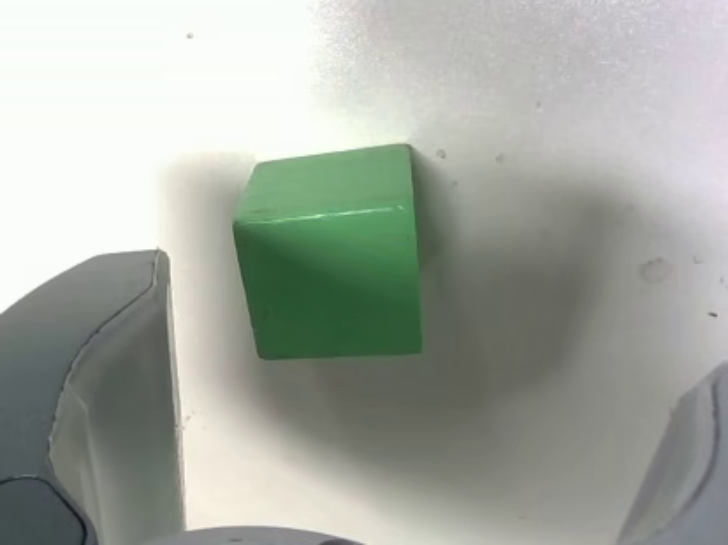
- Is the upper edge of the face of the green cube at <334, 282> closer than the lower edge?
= yes
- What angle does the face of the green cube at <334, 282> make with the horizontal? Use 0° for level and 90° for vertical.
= 2 deg
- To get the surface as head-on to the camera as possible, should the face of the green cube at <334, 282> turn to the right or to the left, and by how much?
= turn it 3 deg right
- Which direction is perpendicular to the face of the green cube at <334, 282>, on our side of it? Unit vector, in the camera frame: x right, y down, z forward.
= x=-0.01, y=0.44, z=-0.90
